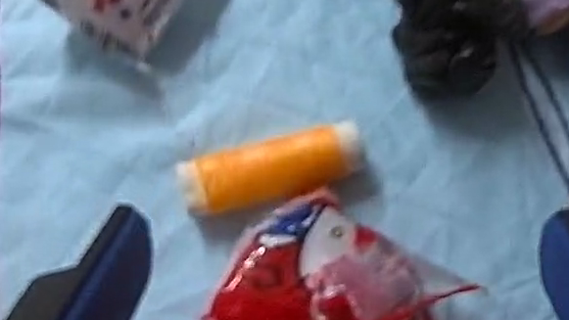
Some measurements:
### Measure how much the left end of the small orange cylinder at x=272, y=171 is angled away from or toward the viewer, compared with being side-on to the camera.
toward by 6 degrees

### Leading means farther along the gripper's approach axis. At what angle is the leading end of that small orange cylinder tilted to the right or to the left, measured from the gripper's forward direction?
right by 73 degrees

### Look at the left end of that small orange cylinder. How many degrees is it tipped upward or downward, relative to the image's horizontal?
down by 15 degrees

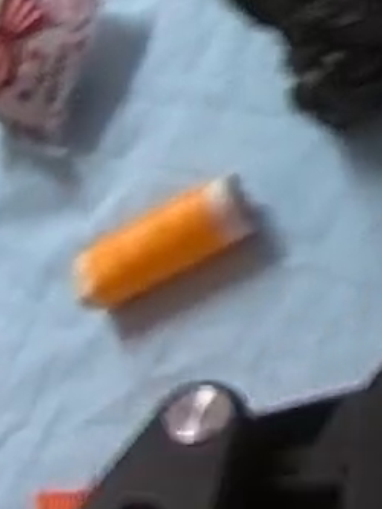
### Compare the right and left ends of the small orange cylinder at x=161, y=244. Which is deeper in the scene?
left

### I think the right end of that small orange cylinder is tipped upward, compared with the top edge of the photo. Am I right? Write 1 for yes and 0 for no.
1

